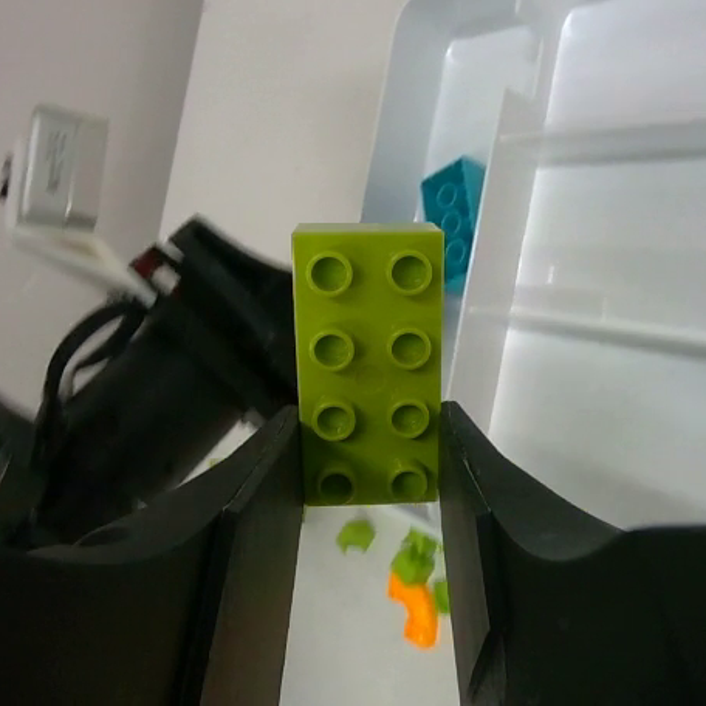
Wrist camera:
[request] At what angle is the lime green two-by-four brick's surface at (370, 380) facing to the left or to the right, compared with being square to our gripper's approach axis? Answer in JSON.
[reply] {"direction": "right", "degrees": 5}
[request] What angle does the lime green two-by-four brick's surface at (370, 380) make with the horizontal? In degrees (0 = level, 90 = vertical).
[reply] 55°
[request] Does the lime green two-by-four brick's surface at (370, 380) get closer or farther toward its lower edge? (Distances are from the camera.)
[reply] farther
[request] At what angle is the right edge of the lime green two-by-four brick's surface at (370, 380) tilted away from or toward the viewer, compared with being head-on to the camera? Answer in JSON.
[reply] {"direction": "away", "degrees": 2}
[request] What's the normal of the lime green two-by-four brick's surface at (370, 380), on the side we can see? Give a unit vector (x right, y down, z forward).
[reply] x=0.00, y=0.30, z=-0.96
